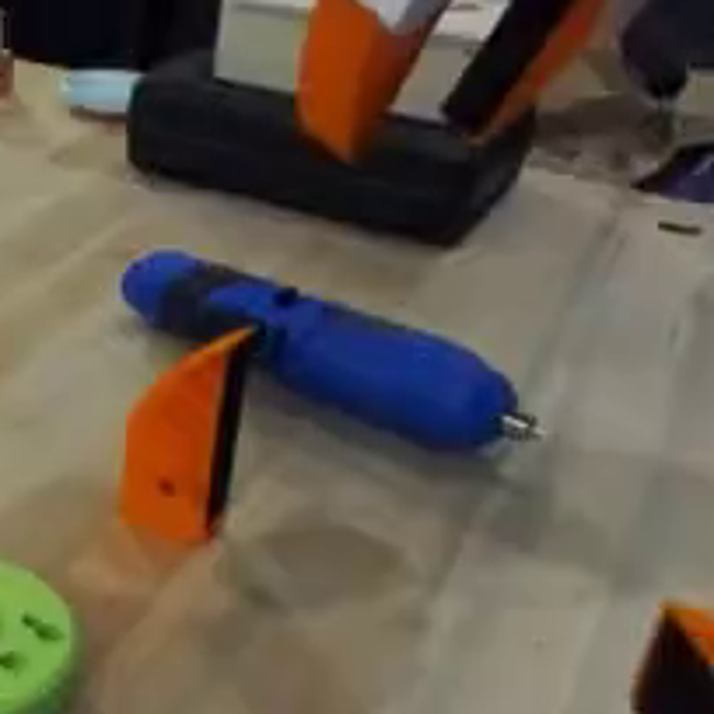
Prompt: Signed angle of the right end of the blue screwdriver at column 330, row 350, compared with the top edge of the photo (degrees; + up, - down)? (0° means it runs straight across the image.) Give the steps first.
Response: Ends: right column 539, row 438; left column 129, row 266
Result: -23

